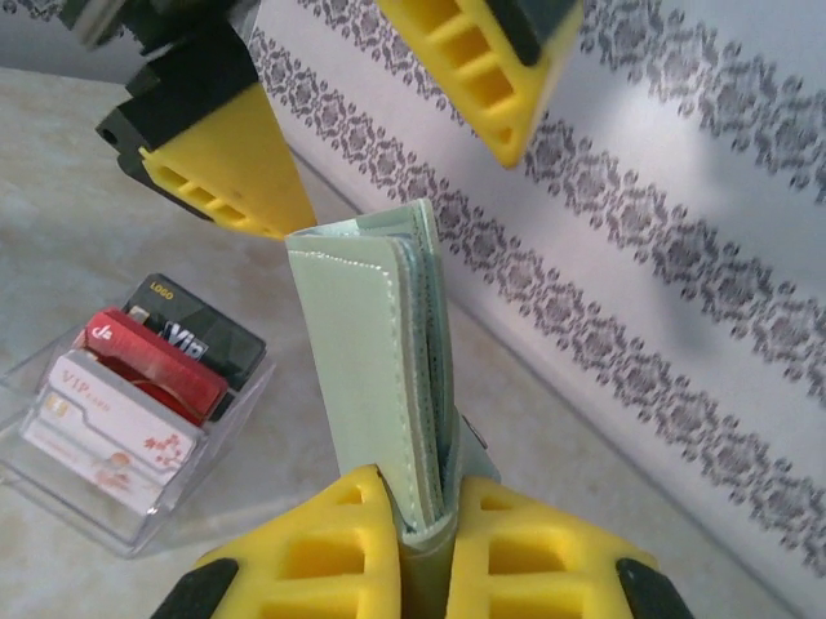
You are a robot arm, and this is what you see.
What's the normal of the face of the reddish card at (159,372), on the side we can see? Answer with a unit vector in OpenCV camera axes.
(0.11, -0.21, -0.97)
